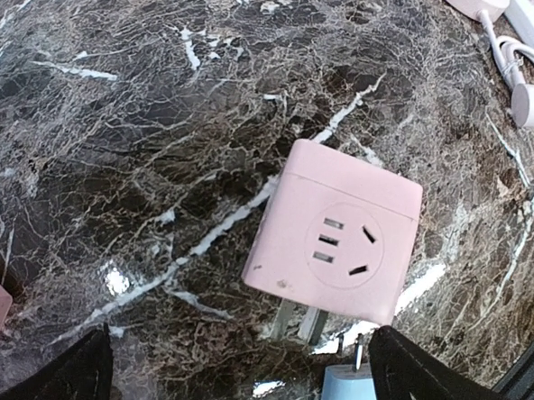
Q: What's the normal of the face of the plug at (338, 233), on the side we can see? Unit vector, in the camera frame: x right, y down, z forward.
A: (0.11, -0.19, -0.98)
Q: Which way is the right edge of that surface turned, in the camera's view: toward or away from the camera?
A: away
